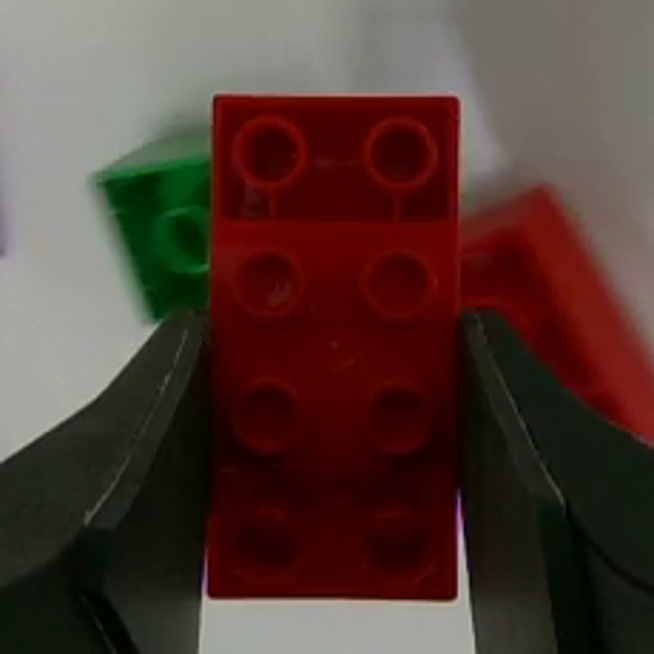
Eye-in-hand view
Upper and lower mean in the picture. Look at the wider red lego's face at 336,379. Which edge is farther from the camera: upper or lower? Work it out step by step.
Normal (right, down, forward): (-0.02, 0.12, -0.99)
Result: lower
